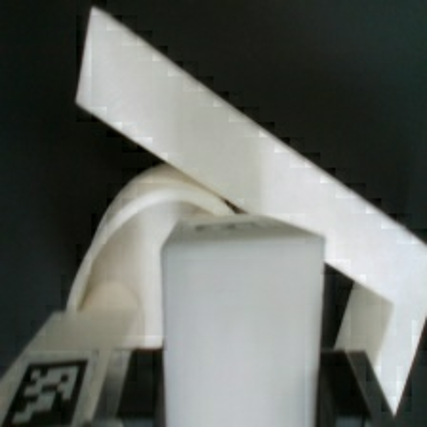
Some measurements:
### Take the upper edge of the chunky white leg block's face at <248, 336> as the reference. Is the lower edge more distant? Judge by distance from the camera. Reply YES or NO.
YES

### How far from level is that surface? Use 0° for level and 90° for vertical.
7 deg

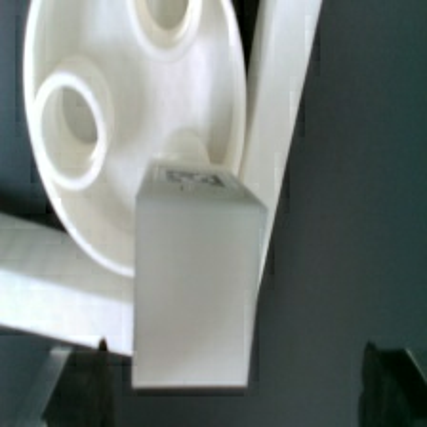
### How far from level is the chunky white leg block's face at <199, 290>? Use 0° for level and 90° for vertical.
4 deg

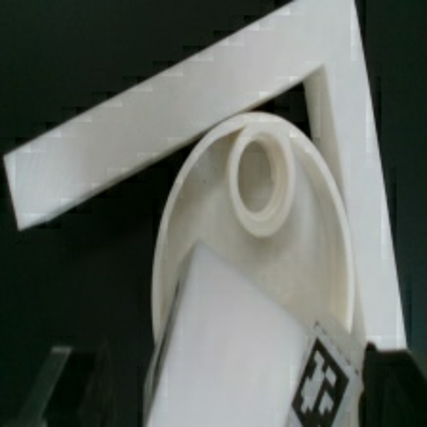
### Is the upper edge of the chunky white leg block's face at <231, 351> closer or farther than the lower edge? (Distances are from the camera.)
closer

